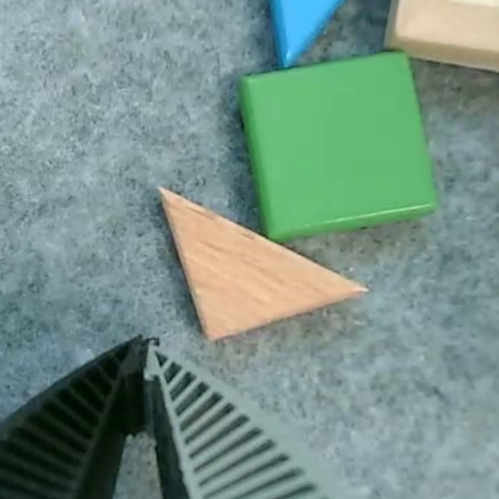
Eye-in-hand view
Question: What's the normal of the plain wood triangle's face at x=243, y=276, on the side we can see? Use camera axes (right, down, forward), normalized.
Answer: x=0.07, y=-0.09, z=-0.99

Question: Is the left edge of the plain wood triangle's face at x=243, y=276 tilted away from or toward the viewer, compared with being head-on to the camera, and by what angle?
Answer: Toward by 3°

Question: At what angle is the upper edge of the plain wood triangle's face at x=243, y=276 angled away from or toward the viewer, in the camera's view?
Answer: Away by 3°

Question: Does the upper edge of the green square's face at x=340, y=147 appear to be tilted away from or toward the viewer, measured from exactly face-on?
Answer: Away

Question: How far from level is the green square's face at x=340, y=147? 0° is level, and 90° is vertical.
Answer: 2°

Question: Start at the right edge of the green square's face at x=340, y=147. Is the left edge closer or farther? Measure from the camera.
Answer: Closer

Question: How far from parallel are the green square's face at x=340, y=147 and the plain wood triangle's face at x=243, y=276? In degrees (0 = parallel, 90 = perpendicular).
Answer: 3°

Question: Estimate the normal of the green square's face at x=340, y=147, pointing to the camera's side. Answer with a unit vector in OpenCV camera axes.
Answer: x=0.11, y=-0.12, z=-0.99

